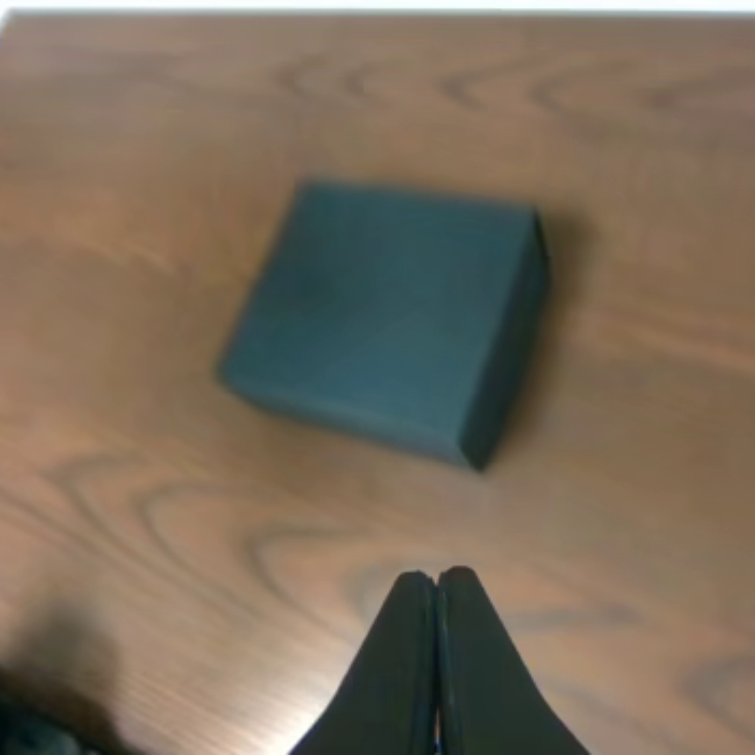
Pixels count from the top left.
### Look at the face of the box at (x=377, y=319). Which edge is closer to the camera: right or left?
Right

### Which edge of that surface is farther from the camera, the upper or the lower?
Upper

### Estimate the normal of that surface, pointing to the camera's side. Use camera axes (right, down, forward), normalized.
x=-0.35, y=-0.35, z=-0.87

